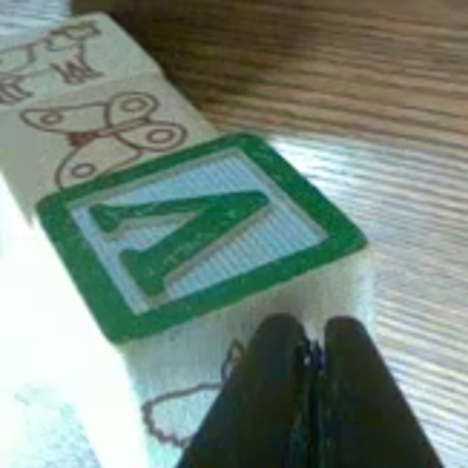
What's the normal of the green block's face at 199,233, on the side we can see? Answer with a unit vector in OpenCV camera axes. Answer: x=-0.13, y=-0.79, z=-0.60
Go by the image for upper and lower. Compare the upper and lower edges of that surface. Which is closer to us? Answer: Lower.
